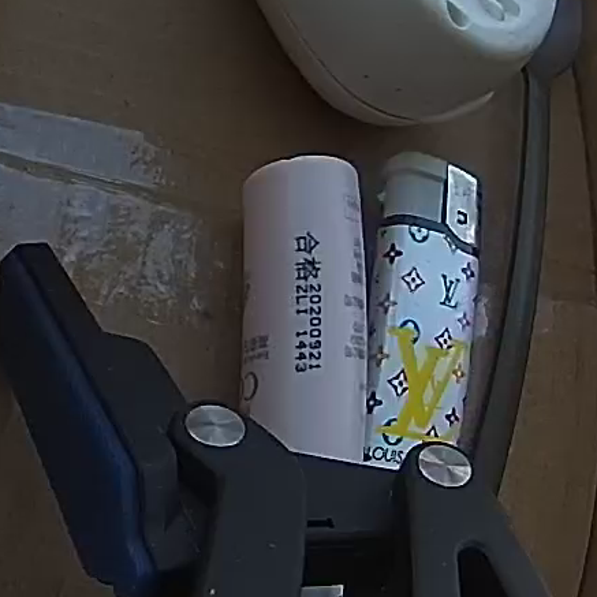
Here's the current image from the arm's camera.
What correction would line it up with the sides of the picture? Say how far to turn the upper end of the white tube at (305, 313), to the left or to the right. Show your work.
Ends: upper (288, 159); lower (310, 468)
Result: Turn it 4 degrees right.
